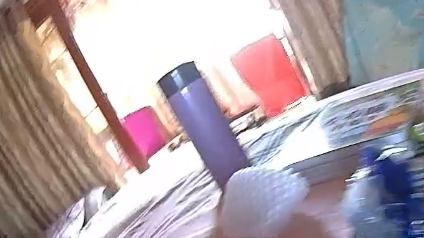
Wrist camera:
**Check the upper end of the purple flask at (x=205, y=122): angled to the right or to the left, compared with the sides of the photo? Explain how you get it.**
Ends: upper (x=176, y=67); lower (x=235, y=178)
Result: Left

